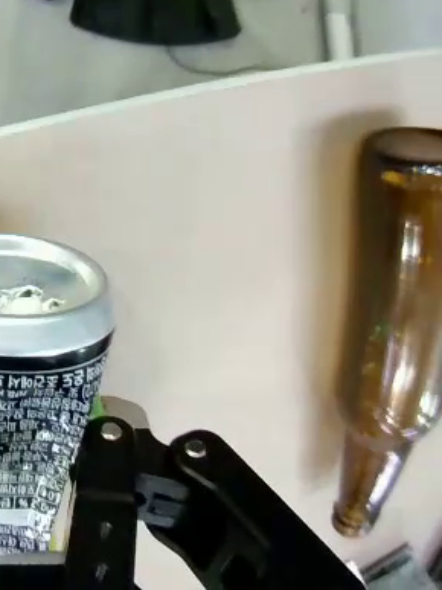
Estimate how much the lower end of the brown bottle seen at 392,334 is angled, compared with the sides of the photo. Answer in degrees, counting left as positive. 5
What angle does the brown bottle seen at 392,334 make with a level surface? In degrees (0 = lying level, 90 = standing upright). 2°.
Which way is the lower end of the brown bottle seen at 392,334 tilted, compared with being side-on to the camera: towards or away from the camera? Away from the camera.
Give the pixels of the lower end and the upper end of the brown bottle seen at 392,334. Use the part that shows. 355,537 and 391,128
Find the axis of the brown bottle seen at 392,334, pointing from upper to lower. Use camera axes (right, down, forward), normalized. (0.12, 0.85, 0.52)
